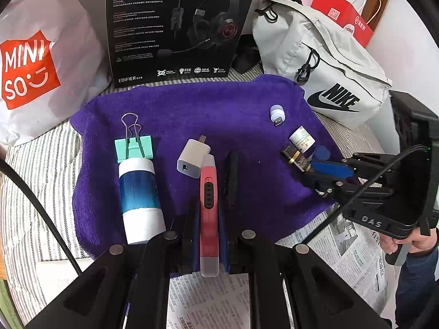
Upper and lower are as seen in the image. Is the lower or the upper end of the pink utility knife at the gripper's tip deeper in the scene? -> Upper.
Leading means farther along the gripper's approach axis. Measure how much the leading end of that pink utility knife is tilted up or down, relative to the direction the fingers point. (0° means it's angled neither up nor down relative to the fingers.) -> Up by 45°.
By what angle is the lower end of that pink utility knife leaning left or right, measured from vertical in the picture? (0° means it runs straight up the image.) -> 0°.
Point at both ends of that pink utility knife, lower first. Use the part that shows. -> (208, 276) and (208, 154)
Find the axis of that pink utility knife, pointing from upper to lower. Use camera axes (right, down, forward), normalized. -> x=0.03, y=0.89, z=-0.46
